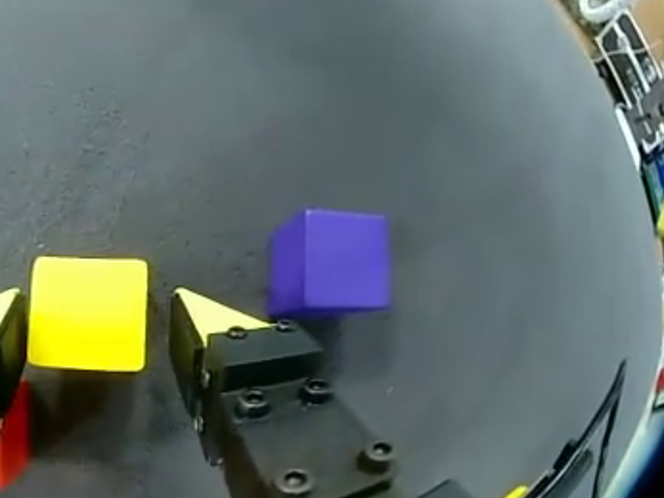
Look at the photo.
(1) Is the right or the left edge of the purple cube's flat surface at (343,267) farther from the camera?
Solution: the right edge
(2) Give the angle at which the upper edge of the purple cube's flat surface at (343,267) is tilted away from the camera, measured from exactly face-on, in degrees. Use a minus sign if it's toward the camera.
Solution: 11
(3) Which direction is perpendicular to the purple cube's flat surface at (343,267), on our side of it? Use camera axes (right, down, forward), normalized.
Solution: [0.47, -0.21, -0.86]
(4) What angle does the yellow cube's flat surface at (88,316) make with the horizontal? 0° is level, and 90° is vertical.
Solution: 1°
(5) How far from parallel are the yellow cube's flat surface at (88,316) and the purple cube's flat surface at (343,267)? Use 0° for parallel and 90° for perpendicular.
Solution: 2°
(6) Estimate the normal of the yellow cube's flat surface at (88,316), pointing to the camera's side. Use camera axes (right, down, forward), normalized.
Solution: [0.48, -0.19, -0.86]
